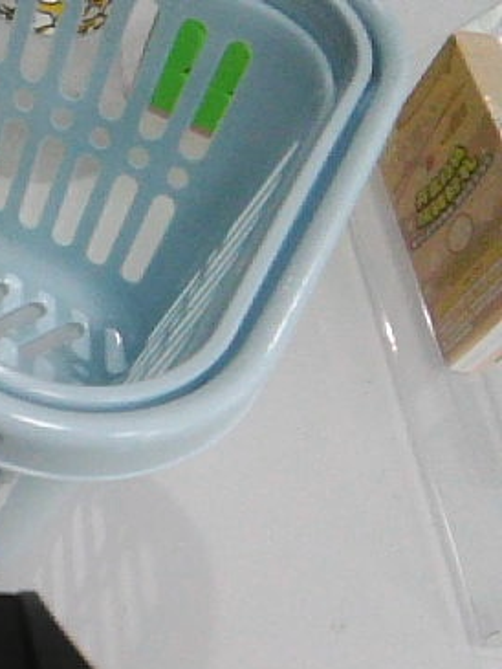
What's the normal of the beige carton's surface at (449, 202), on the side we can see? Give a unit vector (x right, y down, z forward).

[-0.90, -0.09, -0.42]

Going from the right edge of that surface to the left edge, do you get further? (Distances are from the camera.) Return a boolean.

true

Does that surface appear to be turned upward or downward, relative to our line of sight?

upward

